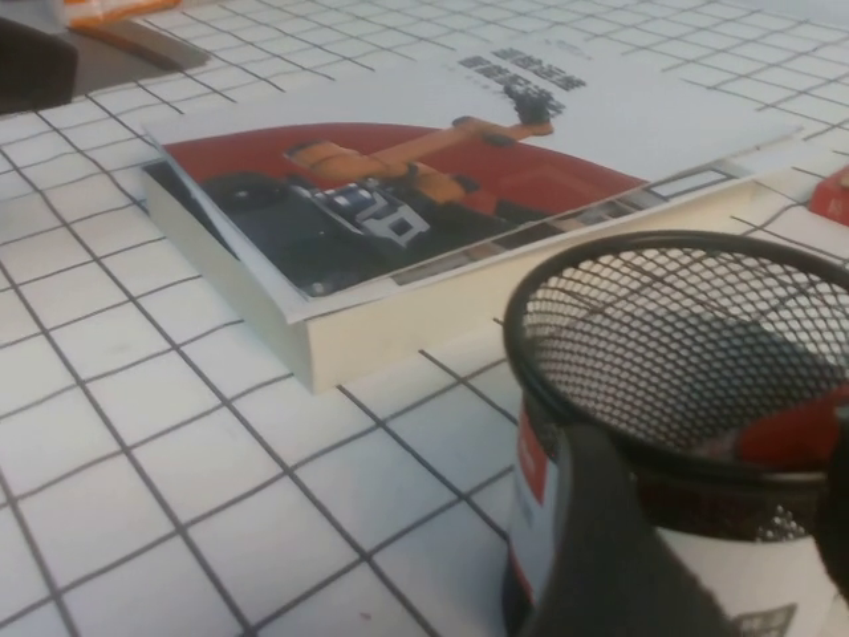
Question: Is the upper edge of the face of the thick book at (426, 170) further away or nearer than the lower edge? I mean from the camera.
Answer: Further away.

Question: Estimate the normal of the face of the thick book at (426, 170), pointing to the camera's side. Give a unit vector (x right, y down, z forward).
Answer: (-0.02, -0.81, -0.59)

